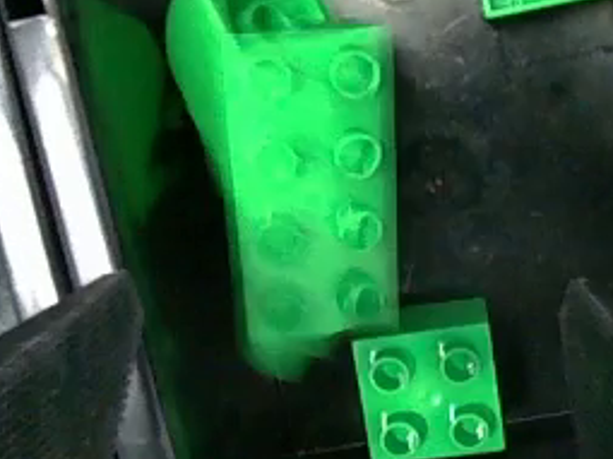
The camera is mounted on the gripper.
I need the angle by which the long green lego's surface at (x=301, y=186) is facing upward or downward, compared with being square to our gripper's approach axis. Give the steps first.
Normal (right, down, forward): (-0.03, 0.24, -0.97)
Fingers: (0.06, -0.80, 0.60)
Result: Up by 39°.
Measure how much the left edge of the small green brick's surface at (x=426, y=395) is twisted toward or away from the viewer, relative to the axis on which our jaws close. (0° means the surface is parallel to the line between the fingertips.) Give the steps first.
Normal (right, down, forward): (-0.13, 0.10, -0.99)
Line between the fingertips: (1.00, 0.01, -0.09)
Result: Away by 3°.
